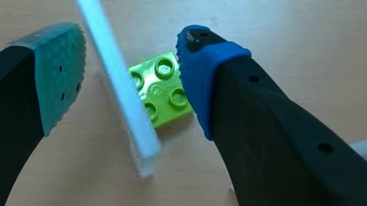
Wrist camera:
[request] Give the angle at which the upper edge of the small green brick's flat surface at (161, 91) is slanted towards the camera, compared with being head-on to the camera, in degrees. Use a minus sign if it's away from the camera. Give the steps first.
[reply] Normal (right, down, forward): (0.17, -0.04, -0.99)
Result: -4
